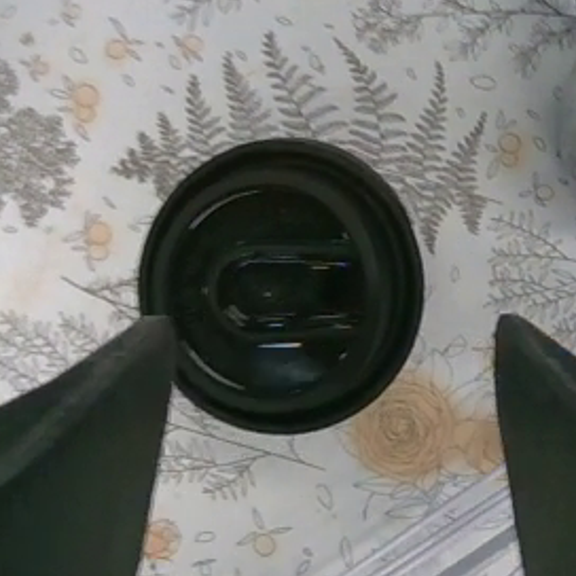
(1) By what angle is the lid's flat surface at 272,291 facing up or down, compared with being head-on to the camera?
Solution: Down by 4°.
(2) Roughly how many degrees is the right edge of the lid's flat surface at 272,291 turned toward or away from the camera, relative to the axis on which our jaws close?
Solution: Toward the camera by 7°.
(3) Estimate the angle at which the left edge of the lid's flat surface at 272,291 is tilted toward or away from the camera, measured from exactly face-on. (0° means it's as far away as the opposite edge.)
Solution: Away from the camera by 11°.
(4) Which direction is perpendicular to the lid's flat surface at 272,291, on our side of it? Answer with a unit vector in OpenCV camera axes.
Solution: [-0.18, 0.07, -0.98]
